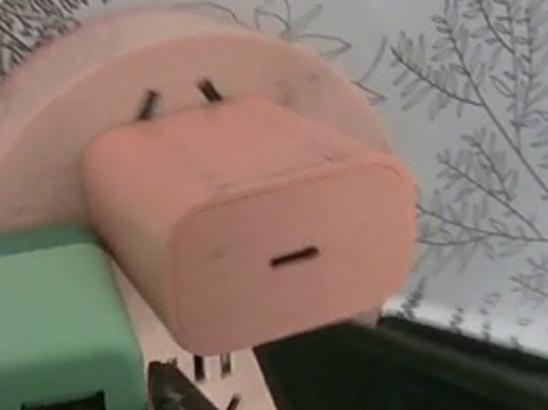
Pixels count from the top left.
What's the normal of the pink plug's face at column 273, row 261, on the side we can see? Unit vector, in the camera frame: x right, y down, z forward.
x=0.45, y=0.33, z=-0.83
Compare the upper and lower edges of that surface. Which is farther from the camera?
lower
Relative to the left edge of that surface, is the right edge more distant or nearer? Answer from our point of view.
more distant
